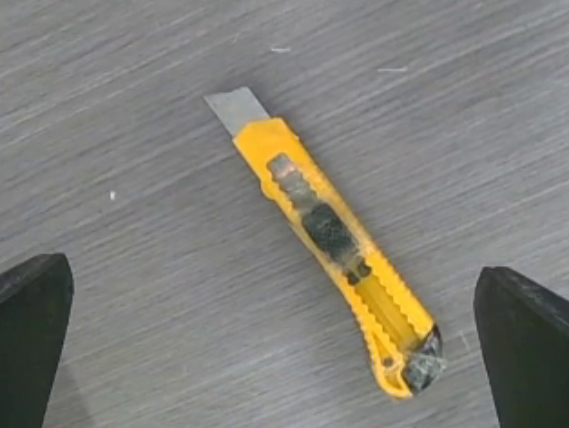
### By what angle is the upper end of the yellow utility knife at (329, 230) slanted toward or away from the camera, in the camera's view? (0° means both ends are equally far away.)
Away from the camera by 2 deg.

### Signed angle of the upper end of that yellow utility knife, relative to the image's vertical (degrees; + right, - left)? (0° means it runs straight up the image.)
-36

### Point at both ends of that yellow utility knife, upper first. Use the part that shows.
(224, 85) and (436, 380)

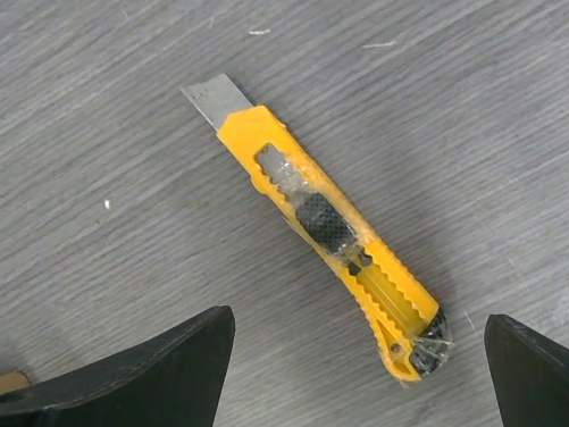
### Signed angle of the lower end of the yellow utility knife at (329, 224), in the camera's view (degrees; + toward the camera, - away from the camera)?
6

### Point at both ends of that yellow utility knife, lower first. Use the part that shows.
(446, 360) and (201, 74)

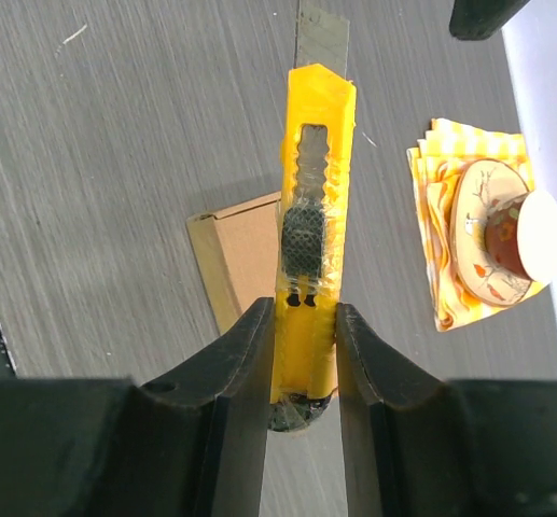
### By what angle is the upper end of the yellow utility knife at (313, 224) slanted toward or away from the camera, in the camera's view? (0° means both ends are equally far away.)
Toward the camera by 5 deg.

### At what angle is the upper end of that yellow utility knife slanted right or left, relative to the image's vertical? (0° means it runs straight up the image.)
Right by 3 deg.

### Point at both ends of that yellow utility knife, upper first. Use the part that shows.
(326, 1) and (301, 431)

